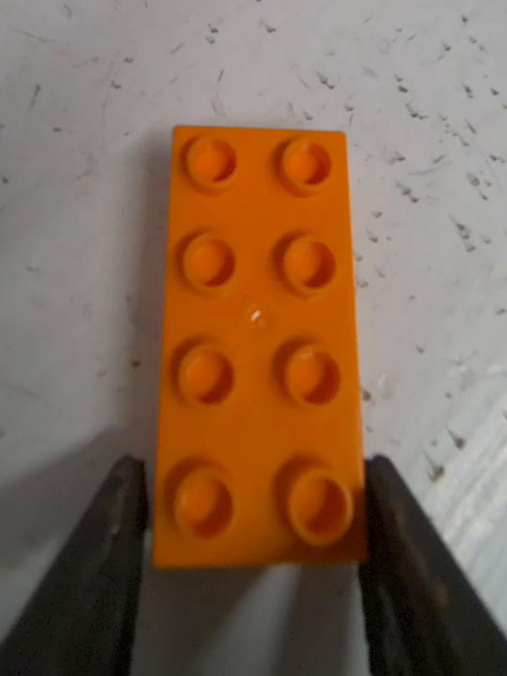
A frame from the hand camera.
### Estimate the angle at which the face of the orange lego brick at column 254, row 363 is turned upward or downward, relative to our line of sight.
1° upward

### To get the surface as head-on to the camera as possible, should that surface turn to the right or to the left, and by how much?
turn it 4° to the left

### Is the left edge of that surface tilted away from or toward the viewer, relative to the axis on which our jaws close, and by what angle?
4° toward the viewer

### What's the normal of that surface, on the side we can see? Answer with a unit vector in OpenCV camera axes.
x=0.06, y=-0.06, z=-1.00

